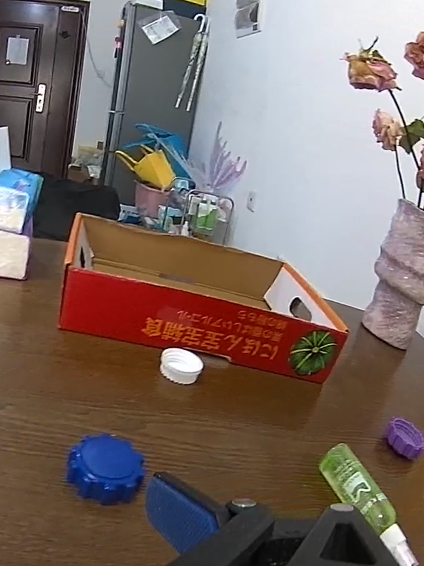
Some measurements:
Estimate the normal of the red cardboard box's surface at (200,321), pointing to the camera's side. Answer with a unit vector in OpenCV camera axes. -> x=0.19, y=0.42, z=-0.89
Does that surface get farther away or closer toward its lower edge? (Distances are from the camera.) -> Farther away
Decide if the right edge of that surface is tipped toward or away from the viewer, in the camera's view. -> Away from the viewer
